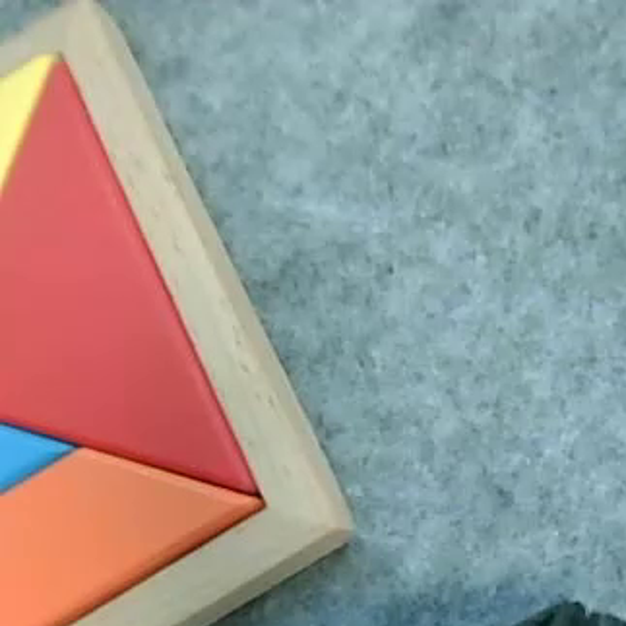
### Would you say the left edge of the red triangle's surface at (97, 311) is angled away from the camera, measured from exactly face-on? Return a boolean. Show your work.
Normal (right, down, forward): [-0.45, -0.35, -0.82]
Result: True

